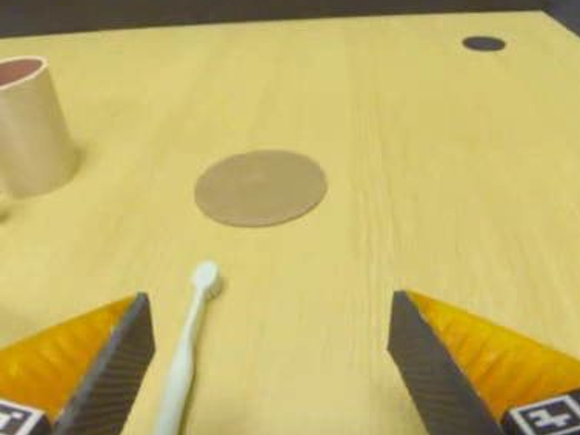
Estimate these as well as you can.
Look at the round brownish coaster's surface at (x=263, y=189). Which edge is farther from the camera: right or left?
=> left
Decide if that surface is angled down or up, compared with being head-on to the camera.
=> up
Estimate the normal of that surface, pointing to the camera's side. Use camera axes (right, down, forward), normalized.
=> x=-0.09, y=-0.73, z=-0.68
